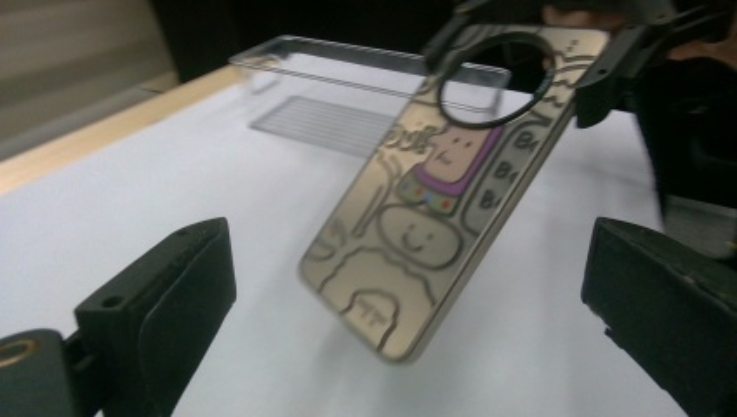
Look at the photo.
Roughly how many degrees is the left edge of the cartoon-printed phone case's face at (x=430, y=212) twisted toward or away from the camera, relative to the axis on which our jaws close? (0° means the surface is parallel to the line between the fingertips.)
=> Away by 30°
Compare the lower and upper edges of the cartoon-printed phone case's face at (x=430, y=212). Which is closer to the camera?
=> Lower
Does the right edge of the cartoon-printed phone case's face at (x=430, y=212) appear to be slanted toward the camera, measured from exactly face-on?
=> Yes
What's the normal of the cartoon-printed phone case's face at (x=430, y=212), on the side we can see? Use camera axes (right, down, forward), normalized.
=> [-0.49, -0.44, -0.75]
